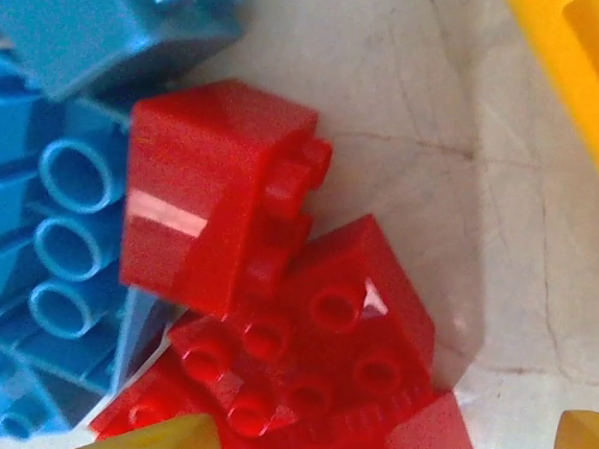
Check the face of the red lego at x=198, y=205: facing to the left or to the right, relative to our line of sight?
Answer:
To the left.
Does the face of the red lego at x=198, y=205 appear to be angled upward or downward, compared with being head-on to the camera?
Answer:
Downward.
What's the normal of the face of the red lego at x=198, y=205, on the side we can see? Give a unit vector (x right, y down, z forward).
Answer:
(-0.26, 0.38, -0.89)
